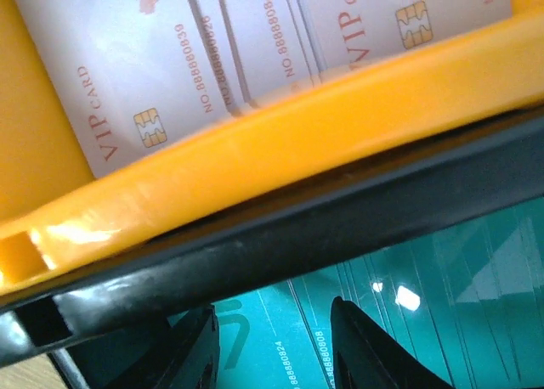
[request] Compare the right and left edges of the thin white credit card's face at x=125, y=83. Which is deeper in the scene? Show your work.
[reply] Normal (right, down, forward): (-0.10, 0.19, -0.98)
Result: Left.
